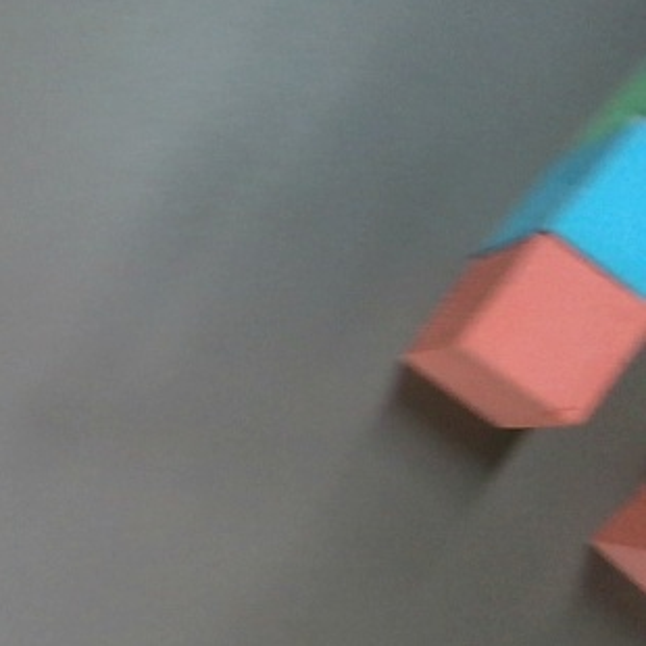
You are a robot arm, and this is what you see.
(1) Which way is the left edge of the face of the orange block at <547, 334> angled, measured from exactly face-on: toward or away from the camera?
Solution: toward
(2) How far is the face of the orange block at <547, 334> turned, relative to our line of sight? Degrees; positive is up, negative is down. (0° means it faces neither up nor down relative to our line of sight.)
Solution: 8
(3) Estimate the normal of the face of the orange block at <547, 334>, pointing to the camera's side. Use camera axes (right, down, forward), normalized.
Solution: (0.32, -0.14, -0.94)
